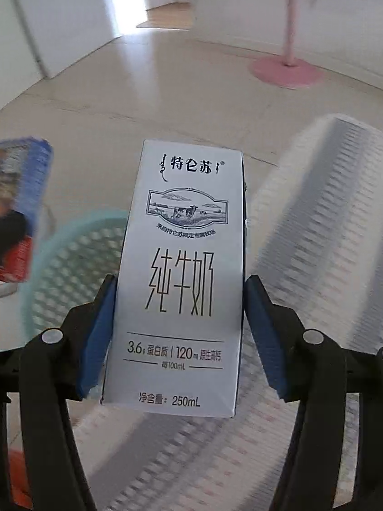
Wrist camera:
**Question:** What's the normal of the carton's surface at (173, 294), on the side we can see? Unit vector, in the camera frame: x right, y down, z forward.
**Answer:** [0.08, -0.35, -0.93]

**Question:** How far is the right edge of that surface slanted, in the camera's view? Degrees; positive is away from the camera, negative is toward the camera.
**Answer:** 1

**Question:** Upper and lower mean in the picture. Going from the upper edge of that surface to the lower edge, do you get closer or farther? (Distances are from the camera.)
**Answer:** closer

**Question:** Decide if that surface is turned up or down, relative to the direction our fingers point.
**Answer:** up

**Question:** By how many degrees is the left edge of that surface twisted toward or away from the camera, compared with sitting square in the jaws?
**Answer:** 3° toward the camera

